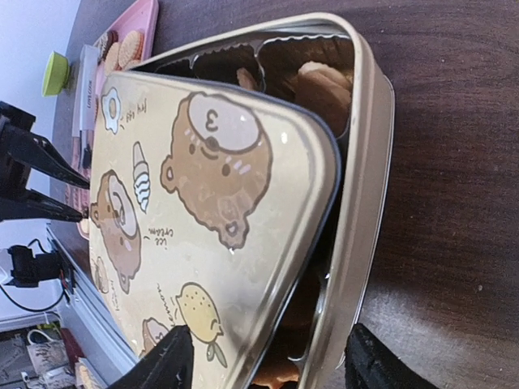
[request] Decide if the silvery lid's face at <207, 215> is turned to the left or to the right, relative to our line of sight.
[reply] To the left
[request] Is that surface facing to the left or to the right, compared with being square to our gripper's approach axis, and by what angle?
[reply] 39 deg to the left
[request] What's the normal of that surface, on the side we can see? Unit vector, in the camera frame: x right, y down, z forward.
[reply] x=-0.62, y=0.04, z=-0.78
